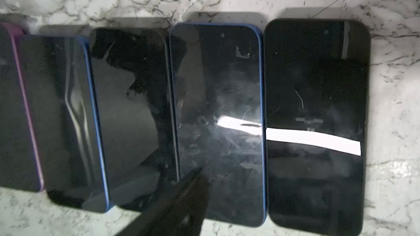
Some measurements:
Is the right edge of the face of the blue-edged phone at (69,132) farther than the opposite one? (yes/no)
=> No.
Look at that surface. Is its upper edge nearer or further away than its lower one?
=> Nearer.
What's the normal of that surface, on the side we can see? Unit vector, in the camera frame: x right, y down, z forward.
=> [-0.55, 0.36, -0.75]
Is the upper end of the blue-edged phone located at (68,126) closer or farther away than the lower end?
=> Closer.
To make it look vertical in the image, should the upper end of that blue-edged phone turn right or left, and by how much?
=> Turn it 6 degrees right.
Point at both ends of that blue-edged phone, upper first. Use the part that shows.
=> (58,34) and (79,223)
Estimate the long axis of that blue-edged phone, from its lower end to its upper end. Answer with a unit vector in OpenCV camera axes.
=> [-0.07, -0.92, -0.39]
